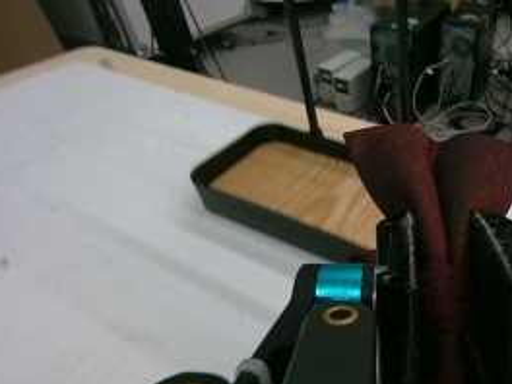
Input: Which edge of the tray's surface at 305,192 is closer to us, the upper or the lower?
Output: Lower.
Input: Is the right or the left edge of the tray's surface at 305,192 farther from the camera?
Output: Left.
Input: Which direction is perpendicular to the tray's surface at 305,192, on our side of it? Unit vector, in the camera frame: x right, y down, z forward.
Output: (-0.20, -0.77, -0.61)
